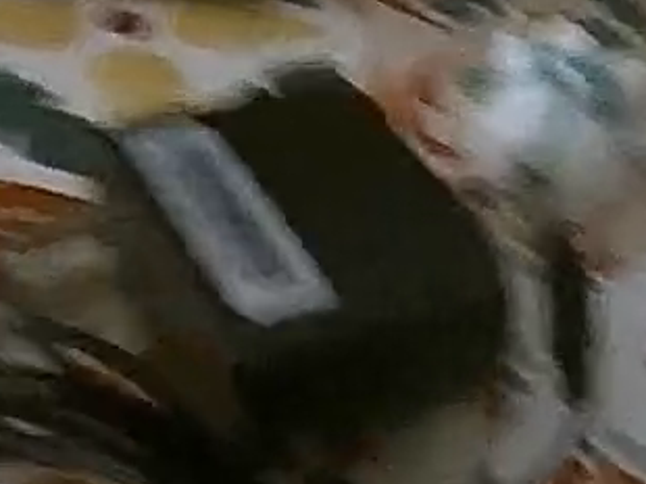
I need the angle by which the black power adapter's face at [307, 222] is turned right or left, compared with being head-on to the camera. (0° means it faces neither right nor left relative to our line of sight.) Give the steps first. Normal (right, down, forward): [0.09, -0.72, -0.69]
Result: Right by 7°.
